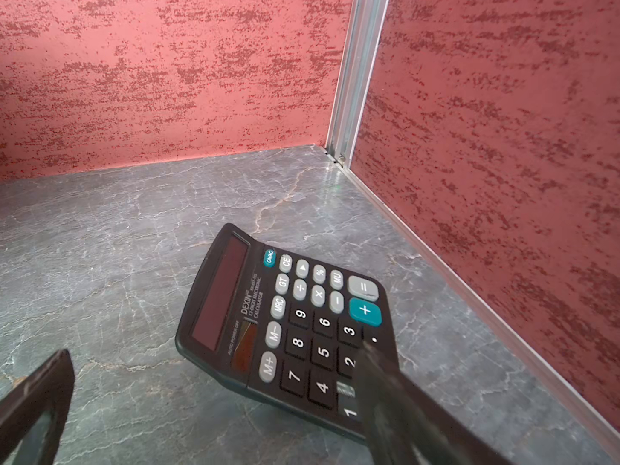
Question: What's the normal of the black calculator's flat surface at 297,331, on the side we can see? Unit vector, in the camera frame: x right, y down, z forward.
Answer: [0.28, -0.72, -0.64]

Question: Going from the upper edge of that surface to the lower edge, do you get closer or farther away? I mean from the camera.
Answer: Closer

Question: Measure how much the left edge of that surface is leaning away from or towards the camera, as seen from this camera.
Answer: Towards by 18°

